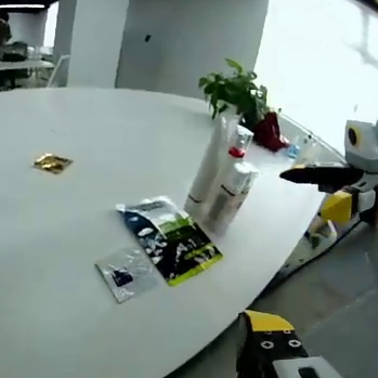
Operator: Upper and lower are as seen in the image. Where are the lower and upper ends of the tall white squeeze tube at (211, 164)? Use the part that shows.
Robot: (189, 214) and (229, 113)
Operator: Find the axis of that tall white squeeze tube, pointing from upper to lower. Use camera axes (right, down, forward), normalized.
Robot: [-0.35, 0.81, 0.47]
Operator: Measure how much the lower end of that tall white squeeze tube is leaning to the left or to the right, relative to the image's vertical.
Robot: 22° to the left
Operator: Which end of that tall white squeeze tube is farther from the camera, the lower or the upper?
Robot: The lower end
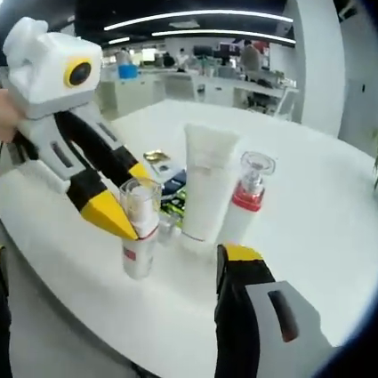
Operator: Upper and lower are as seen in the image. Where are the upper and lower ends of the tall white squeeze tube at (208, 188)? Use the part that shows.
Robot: (212, 124) and (197, 250)
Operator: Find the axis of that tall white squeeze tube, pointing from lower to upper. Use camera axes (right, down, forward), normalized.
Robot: [0.05, -0.86, -0.51]
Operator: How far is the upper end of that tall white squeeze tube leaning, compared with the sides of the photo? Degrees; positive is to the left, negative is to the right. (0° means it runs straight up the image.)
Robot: -7
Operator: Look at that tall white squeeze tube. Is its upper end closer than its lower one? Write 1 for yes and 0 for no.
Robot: 1
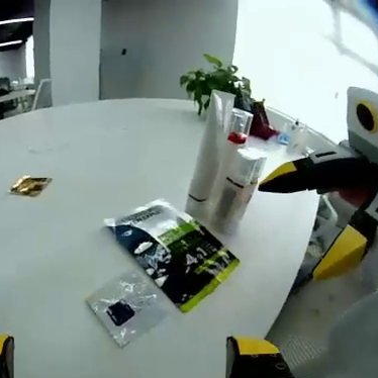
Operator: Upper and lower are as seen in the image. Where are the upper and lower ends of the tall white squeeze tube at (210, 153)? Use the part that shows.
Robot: (224, 91) and (191, 215)
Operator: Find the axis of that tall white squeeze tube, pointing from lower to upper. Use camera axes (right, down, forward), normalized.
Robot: [0.25, -0.85, -0.47]
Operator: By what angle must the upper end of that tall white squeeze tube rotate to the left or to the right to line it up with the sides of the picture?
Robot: Turn it 15° to the left
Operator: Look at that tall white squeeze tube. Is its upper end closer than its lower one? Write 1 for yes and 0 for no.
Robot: 1
